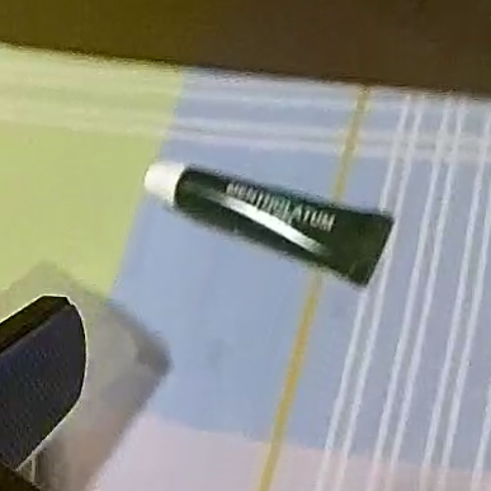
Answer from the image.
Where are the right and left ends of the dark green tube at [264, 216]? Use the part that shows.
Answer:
[383, 255] and [145, 175]
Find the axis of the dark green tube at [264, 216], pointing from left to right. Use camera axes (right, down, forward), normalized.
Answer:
(0.88, 0.30, -0.37)
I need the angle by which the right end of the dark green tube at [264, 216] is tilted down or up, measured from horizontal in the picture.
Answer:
18 degrees down.
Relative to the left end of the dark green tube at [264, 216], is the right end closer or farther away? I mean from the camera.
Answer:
Closer.
